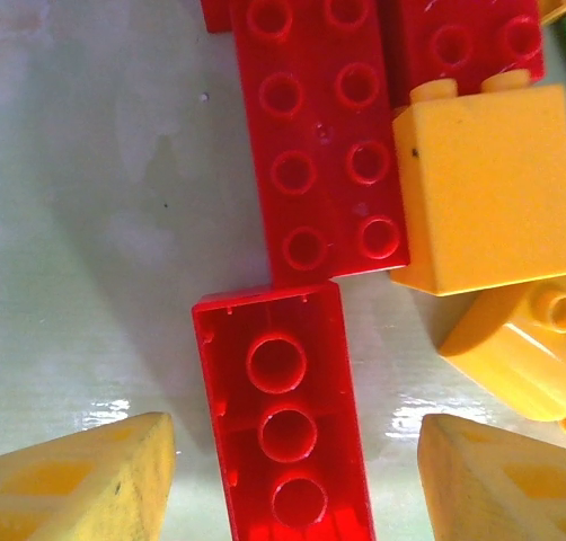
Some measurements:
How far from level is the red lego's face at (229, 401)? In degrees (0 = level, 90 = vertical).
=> 2 degrees
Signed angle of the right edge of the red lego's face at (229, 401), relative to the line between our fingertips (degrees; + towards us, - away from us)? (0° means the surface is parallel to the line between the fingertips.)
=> -4
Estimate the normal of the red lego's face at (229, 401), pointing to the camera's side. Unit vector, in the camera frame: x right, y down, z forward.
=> (0.03, 0.06, -1.00)
